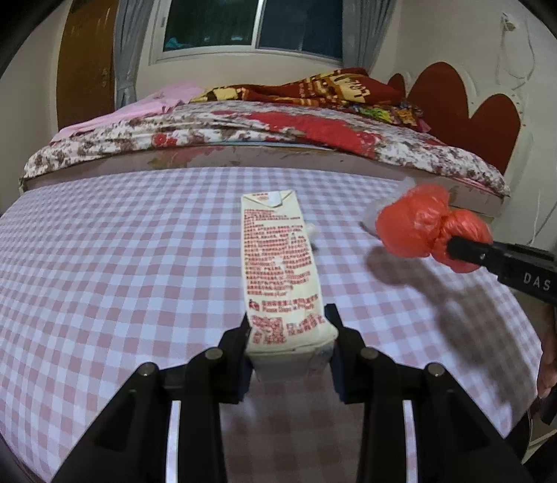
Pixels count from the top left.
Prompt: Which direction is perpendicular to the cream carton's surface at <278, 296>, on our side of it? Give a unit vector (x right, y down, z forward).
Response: [0.02, -0.65, -0.76]

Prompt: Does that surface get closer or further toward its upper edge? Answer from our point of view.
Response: further

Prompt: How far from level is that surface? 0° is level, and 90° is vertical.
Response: 11 deg

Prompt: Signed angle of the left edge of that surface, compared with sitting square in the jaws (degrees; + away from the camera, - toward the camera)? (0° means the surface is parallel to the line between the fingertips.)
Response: -3

